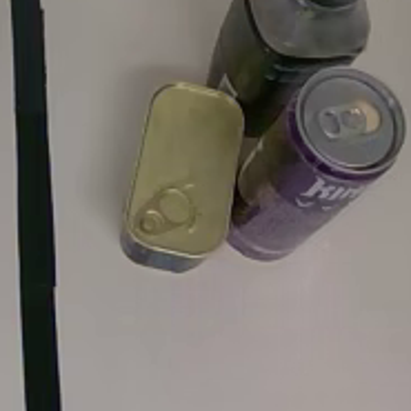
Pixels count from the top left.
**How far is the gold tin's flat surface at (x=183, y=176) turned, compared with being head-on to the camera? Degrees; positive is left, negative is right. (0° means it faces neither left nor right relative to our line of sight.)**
-10

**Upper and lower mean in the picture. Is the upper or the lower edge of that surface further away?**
The upper edge

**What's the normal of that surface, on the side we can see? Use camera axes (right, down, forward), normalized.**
[0.18, -0.28, -0.94]

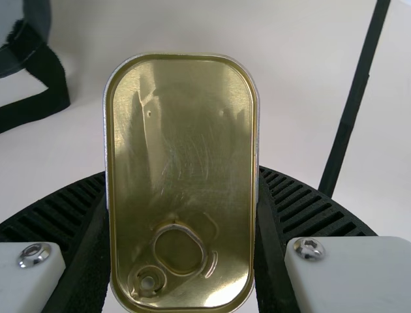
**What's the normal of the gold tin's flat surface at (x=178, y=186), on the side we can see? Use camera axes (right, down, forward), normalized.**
[0.06, 0.04, -1.00]

